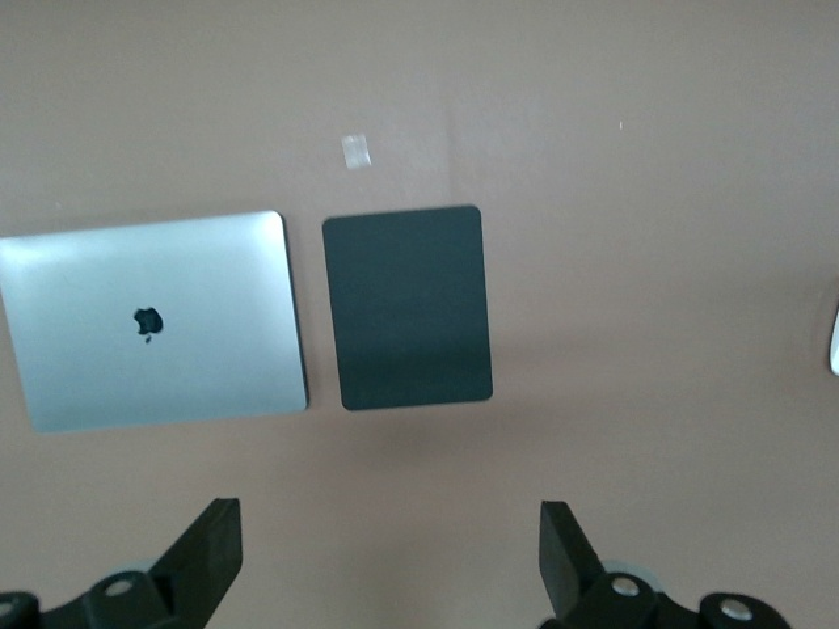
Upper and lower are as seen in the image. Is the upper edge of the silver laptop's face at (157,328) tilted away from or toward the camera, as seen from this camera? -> toward the camera
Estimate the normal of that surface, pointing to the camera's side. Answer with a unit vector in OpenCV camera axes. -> (-0.03, 0.16, -0.99)
